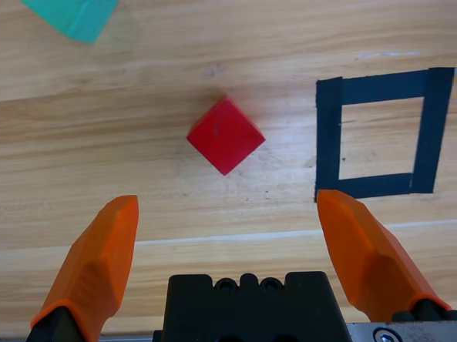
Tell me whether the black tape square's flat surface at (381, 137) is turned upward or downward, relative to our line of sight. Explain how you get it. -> Normal (right, down, forward): x=0.02, y=0.30, z=-0.95
Result: downward
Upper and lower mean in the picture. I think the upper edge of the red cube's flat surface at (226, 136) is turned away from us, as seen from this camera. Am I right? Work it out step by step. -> Normal (right, down, forward): x=0.01, y=0.31, z=-0.95
Result: no
